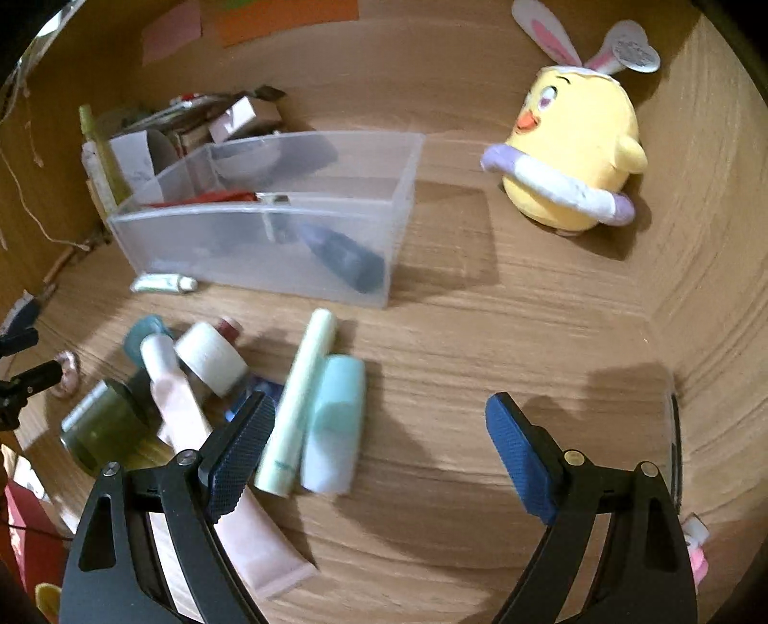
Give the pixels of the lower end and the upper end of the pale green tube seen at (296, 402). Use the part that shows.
(273, 494) and (324, 309)
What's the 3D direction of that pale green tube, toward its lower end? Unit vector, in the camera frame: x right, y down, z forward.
[-0.11, 0.74, -0.66]
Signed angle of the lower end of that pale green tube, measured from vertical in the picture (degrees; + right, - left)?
-16
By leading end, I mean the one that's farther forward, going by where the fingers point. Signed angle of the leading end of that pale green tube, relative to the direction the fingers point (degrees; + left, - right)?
-9
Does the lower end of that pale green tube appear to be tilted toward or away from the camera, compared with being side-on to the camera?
Toward
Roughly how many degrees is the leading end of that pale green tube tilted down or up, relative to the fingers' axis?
Up by 35 deg
